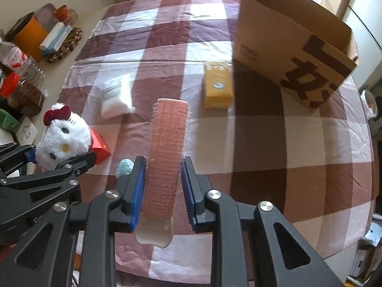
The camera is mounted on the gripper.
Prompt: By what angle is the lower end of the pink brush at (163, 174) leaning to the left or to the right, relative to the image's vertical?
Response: left by 7°

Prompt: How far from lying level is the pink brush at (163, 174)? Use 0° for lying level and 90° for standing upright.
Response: 18°

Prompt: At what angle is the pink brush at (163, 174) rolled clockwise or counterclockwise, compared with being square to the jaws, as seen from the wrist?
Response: CW by 7°

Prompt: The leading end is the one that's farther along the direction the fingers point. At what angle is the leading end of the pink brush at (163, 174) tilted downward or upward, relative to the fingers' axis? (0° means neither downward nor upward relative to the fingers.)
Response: up by 69°

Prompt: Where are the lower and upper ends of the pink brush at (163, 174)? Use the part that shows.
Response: (153, 247) and (171, 99)

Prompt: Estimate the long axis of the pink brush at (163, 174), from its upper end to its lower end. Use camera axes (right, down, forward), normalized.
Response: x=-0.11, y=0.99, z=0.03

